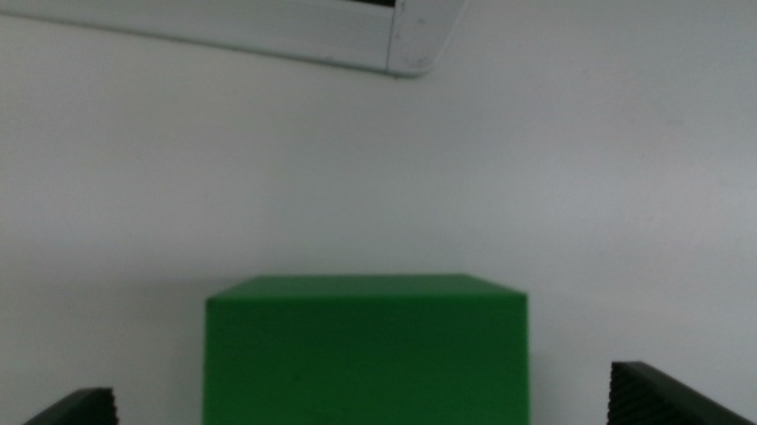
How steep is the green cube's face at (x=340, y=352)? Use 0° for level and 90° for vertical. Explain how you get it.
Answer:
Normal (right, down, forward): x=0.05, y=0.01, z=-1.00
Up: x=0.00, y=0.02, z=-1.00
Result: 3 deg
